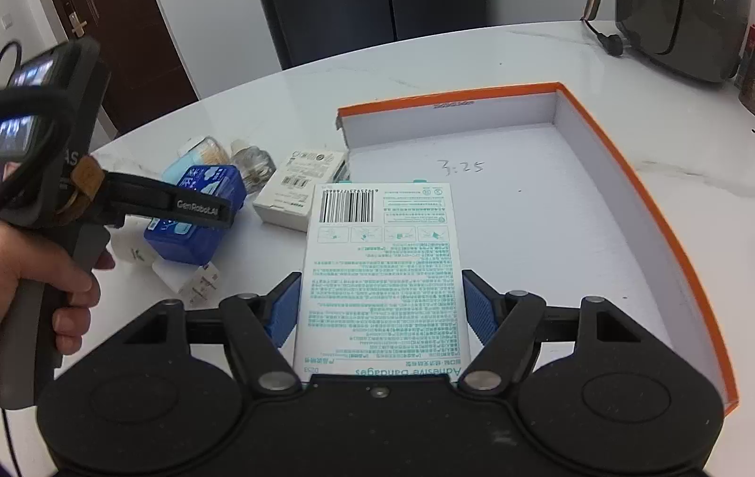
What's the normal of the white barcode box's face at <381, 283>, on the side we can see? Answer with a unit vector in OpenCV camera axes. x=-0.02, y=-0.53, z=-0.85
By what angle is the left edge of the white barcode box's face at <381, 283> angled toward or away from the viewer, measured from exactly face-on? 0 deg.
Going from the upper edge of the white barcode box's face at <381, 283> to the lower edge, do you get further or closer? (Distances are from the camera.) Closer.
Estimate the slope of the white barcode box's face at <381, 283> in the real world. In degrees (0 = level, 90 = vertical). 9 deg.
